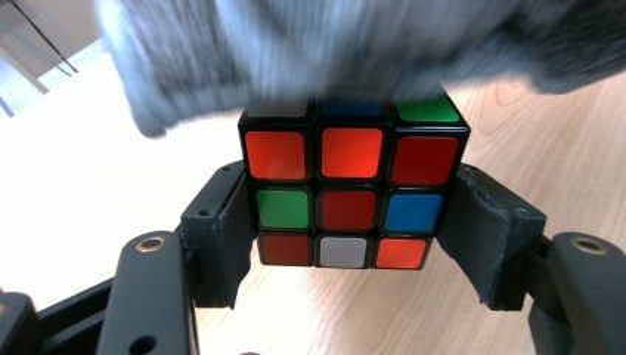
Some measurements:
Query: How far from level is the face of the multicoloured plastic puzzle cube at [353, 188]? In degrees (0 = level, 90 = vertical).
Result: 68°
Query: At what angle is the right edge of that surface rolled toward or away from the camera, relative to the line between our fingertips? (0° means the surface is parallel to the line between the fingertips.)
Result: toward by 5°
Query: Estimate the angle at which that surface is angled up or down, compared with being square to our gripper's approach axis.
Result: down by 14°
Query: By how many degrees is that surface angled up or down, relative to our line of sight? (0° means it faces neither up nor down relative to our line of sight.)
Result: down by 33°
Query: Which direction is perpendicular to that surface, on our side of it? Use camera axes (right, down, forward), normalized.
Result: (-0.08, 0.52, -0.85)
